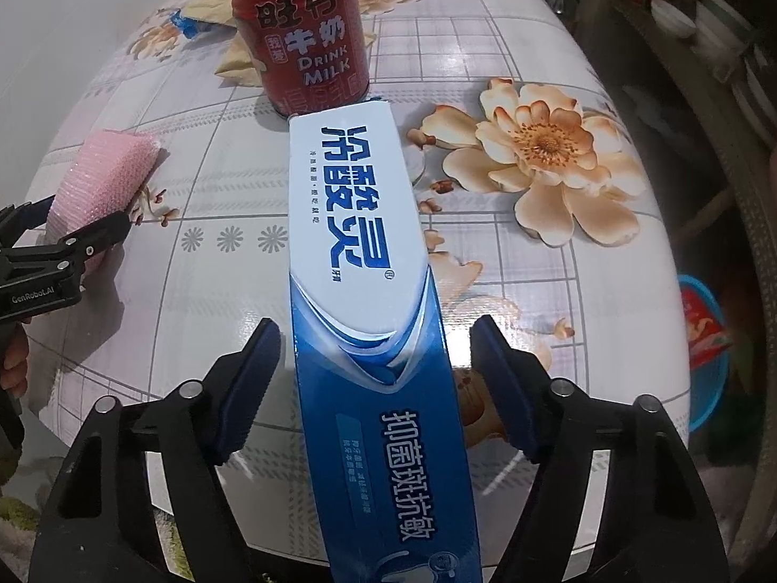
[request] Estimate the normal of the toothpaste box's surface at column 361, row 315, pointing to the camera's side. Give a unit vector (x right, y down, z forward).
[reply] x=-0.03, y=-0.30, z=-0.95
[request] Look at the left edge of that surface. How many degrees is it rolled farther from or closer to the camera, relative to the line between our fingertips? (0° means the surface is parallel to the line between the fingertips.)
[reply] Farther by 3°.
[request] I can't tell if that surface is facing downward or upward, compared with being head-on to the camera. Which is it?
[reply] Up.
